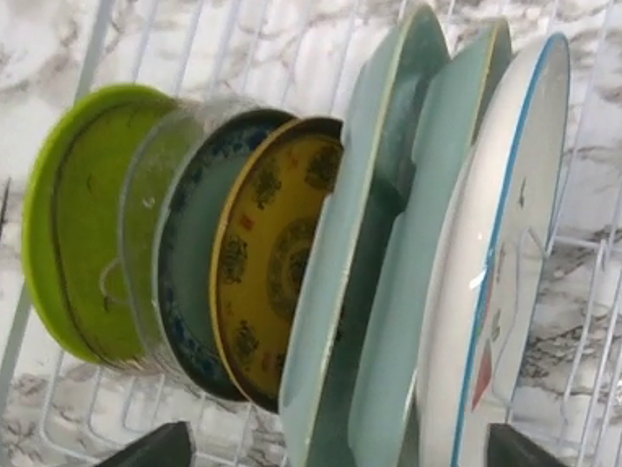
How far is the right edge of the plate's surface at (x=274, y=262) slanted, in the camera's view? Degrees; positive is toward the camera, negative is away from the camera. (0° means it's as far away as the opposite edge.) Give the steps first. Normal (right, down, forward): (0.80, 0.12, -0.58)
Result: -51
